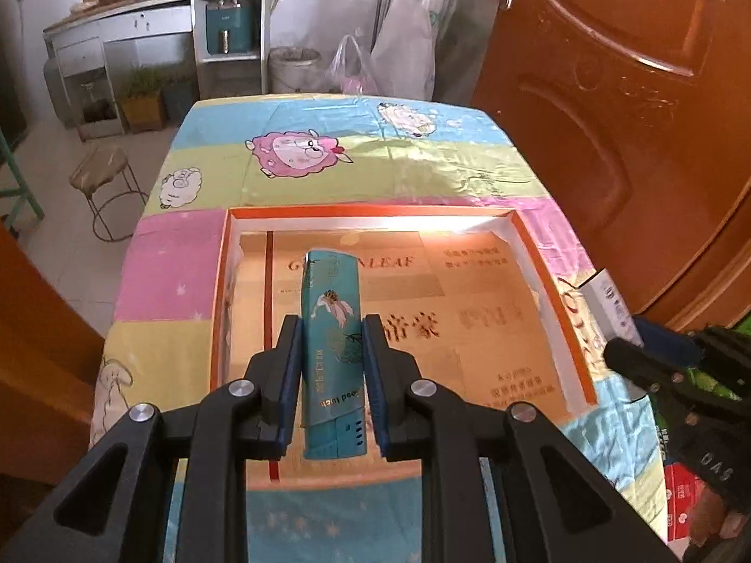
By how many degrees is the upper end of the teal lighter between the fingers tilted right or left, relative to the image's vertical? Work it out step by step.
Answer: Ends: upper x=329, y=249; lower x=334, y=459
Result: 1 deg left
